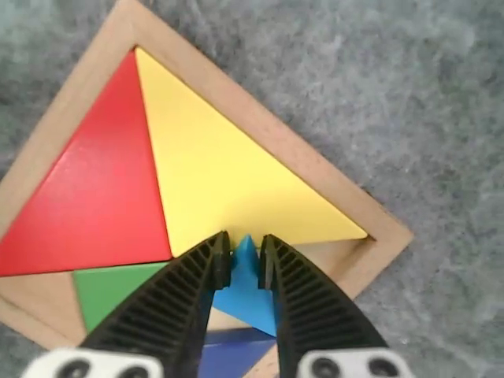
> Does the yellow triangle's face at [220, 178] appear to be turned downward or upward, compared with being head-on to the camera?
Down.
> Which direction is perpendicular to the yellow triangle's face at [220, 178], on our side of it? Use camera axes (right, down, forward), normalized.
x=0.00, y=0.30, z=-0.95
